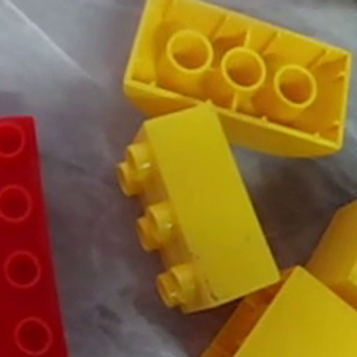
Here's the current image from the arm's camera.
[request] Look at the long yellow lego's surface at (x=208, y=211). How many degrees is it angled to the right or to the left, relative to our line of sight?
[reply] To the right by 16°
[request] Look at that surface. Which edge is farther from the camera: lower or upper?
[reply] The upper edge
